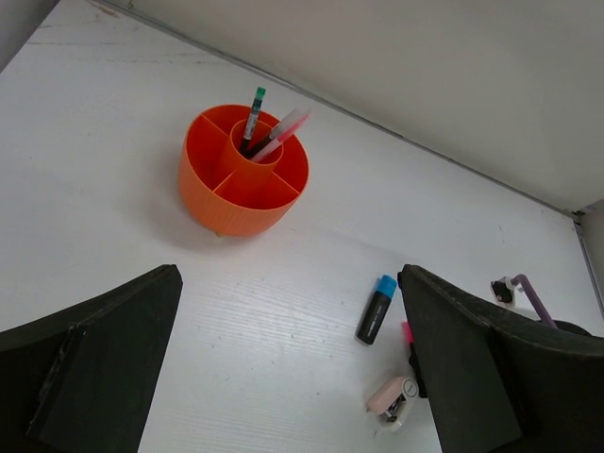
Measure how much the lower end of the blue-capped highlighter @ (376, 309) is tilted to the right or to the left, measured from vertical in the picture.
left by 24 degrees
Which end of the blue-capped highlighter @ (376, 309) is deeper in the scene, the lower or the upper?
upper
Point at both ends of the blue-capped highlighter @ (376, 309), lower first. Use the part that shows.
(362, 342) and (390, 277)
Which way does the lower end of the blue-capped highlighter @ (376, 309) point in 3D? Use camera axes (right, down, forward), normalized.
x=-0.46, y=0.71, z=-0.53
